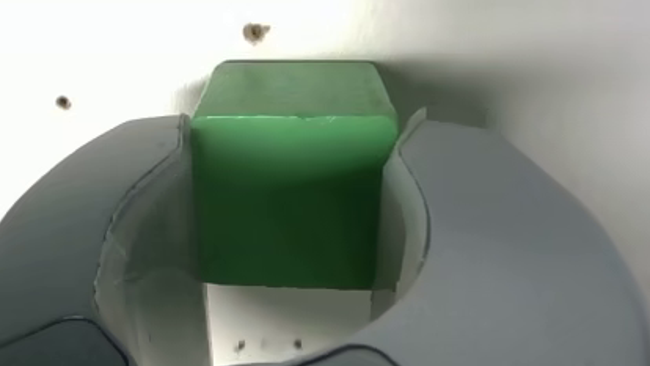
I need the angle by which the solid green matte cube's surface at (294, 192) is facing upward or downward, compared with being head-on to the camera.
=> 23 degrees downward
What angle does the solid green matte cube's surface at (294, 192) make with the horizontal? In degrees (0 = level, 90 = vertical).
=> 4 degrees
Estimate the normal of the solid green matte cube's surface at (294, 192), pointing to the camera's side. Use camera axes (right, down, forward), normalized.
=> x=0.02, y=0.38, z=-0.93
